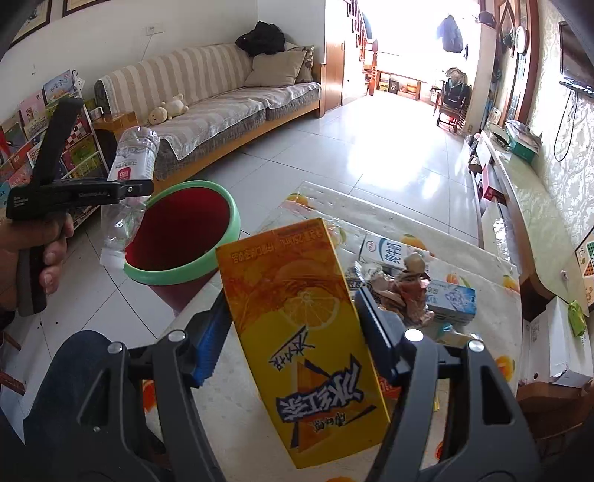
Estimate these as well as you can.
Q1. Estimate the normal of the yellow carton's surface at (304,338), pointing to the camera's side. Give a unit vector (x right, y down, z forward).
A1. x=-0.09, y=-0.35, z=-0.93

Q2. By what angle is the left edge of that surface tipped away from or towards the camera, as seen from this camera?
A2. Away from the camera by 3 deg

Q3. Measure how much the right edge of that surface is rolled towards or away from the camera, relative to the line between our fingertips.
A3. Towards the camera by 6 deg

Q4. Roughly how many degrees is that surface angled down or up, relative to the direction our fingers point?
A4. Up by 38 deg

